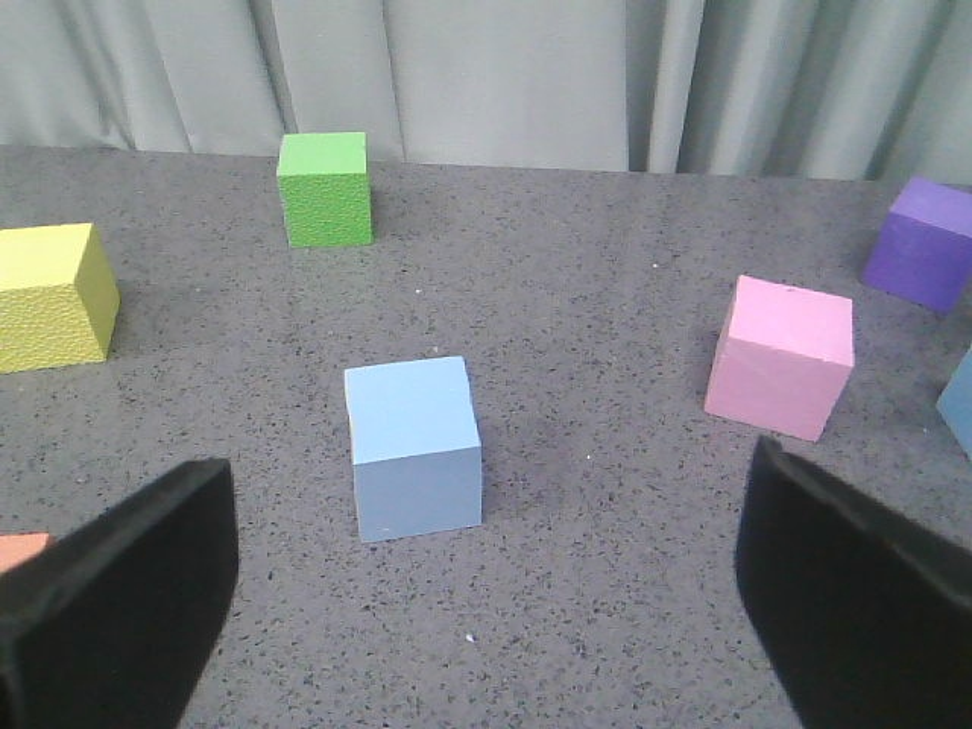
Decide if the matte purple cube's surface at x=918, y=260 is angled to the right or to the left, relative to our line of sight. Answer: Left.
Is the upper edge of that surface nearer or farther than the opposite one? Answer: Nearer.
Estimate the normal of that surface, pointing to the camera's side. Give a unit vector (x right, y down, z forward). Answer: [-0.61, 0.54, -0.58]
